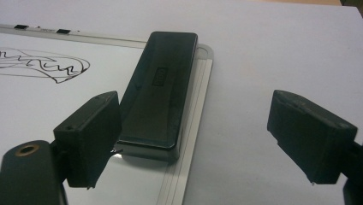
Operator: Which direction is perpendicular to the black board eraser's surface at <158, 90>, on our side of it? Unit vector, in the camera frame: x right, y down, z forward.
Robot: (-0.04, -0.56, -0.83)
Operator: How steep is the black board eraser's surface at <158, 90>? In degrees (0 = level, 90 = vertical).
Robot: 1°
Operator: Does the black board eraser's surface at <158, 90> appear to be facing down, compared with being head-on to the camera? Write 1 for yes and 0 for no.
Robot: 0
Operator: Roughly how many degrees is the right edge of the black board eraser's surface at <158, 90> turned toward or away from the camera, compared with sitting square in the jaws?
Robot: 3° toward the camera
